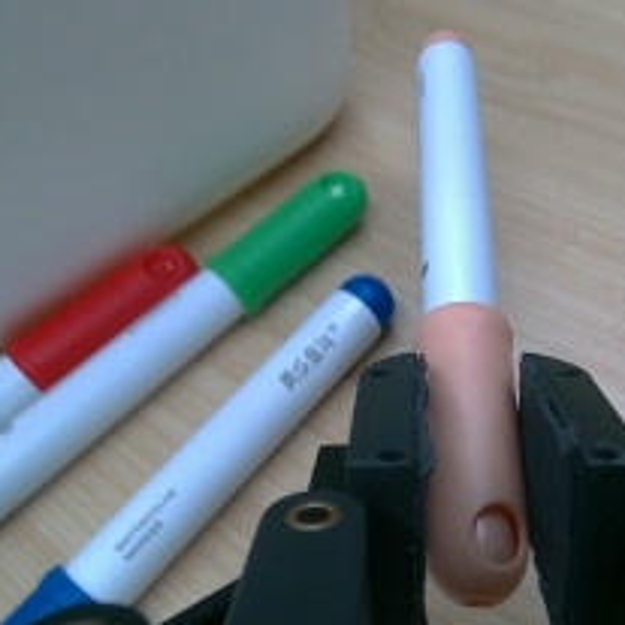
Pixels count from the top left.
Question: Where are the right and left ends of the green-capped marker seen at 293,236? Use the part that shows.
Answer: 359,182 and 227,290

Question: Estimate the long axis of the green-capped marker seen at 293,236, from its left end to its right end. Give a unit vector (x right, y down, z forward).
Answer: (0.71, -0.64, 0.29)

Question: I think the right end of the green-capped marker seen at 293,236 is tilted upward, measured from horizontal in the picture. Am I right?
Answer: yes

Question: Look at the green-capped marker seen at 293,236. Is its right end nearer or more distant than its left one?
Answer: more distant

